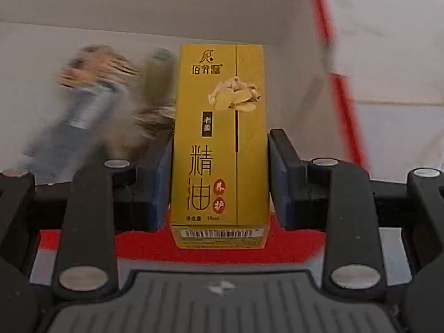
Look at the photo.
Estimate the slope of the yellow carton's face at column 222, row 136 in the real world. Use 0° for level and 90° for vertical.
10 degrees
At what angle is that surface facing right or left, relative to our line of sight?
1 degree right
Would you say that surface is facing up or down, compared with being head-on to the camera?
up
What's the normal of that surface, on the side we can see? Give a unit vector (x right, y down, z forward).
(0.02, -0.36, -0.93)
